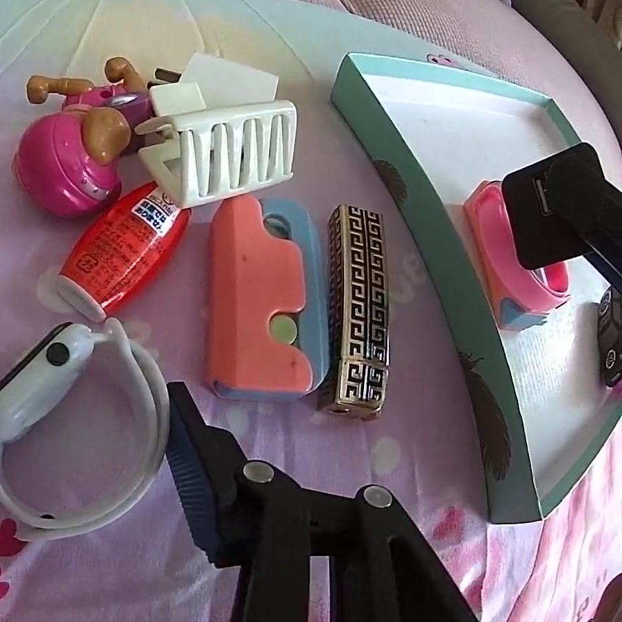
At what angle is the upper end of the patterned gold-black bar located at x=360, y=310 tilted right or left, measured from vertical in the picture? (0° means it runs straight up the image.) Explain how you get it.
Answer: Ends: upper x=353, y=203; lower x=355, y=417
Result: Left by 1°
